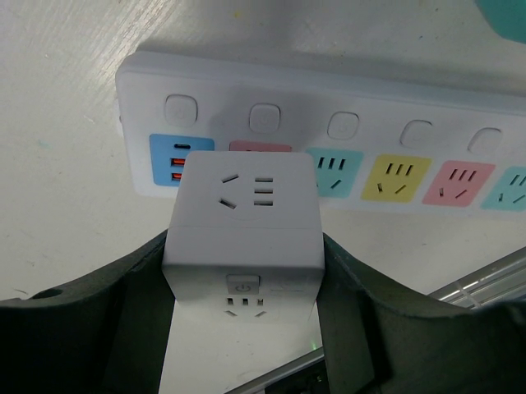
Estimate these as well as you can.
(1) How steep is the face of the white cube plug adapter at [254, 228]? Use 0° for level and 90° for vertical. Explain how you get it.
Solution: Normal (right, down, forward): (0.01, -0.60, -0.80)
Up: (0.05, 0.64, -0.77)
Result: 76°
